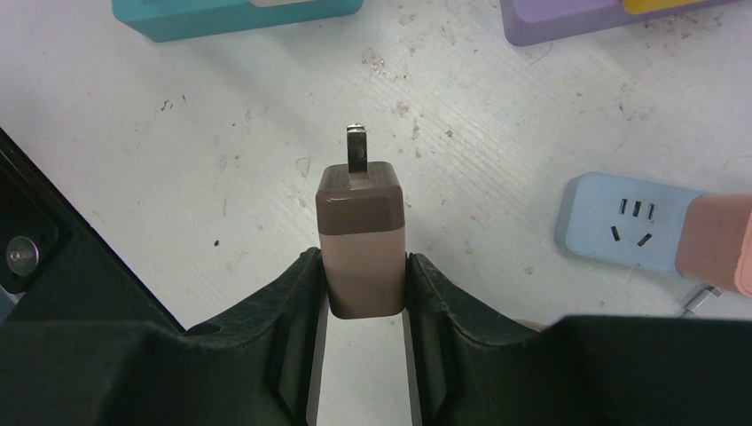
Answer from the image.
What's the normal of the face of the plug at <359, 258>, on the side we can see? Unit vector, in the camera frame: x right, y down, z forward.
x=0.05, y=0.36, z=-0.93
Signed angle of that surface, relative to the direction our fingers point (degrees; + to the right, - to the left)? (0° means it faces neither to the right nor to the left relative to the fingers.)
2
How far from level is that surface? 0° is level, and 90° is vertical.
24°
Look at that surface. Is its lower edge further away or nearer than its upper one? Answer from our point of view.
further away
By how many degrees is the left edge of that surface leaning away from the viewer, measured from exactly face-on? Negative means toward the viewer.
0
